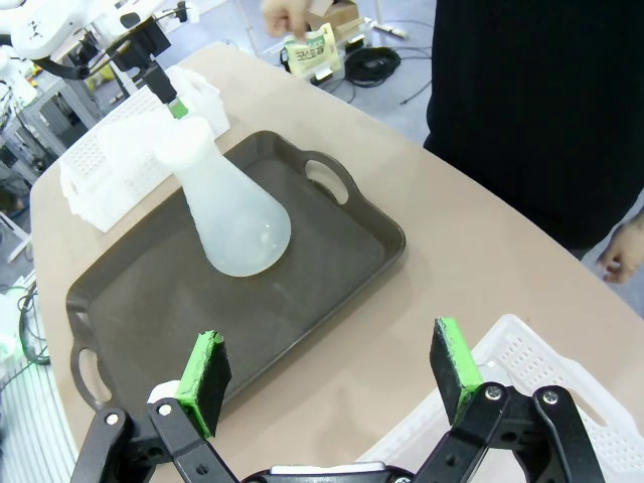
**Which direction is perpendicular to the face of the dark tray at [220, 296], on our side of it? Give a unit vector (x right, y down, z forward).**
(-0.22, -0.51, -0.83)

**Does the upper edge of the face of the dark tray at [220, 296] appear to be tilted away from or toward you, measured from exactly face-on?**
away

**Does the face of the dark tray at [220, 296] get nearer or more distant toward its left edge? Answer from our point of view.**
more distant

